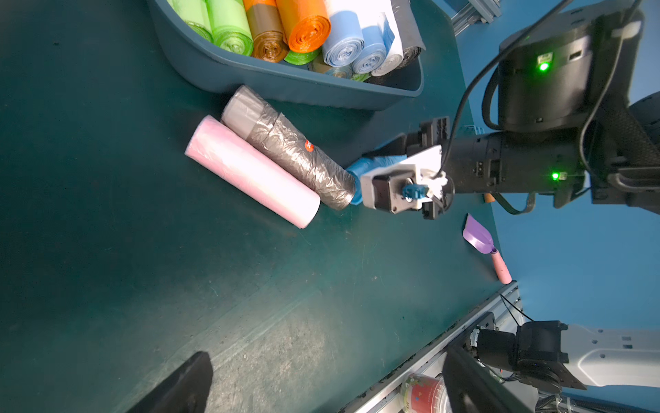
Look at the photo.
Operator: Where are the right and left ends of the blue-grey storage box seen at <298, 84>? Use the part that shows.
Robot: <417, 106> and <157, 59>
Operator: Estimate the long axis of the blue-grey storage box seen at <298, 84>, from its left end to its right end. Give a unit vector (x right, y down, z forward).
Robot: x=0.75, y=-0.16, z=0.64
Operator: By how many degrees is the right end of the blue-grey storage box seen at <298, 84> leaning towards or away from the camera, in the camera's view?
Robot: 43 deg away from the camera
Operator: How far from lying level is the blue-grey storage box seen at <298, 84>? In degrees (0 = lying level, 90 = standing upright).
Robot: 1 deg
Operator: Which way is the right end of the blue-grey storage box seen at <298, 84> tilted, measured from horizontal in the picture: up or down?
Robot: down
